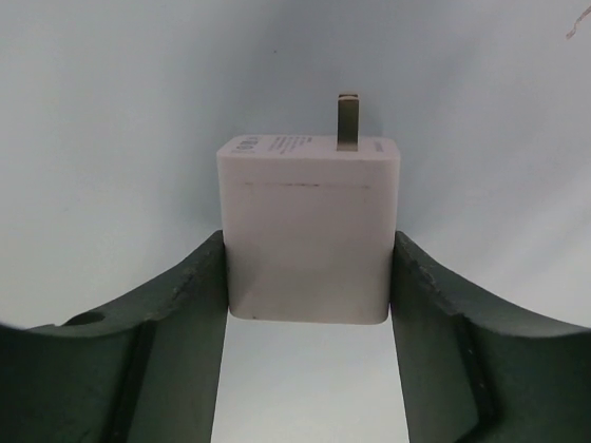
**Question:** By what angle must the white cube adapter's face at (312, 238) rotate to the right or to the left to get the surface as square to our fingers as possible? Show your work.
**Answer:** Normal (right, down, forward): [-0.12, 0.35, -0.93]
Fingers: [0.02, -0.82, 0.57]
Result: turn it to the right by 5 degrees

